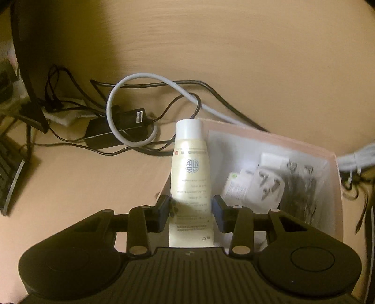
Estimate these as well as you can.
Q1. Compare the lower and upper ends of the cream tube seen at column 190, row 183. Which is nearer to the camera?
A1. The lower end

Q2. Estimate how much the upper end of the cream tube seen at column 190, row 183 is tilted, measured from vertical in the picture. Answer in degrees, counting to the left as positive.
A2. 1

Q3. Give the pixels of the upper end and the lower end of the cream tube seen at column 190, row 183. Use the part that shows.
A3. column 189, row 118 and column 192, row 247

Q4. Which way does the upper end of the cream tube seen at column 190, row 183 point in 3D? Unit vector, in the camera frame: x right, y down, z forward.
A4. x=-0.01, y=-0.95, z=0.32

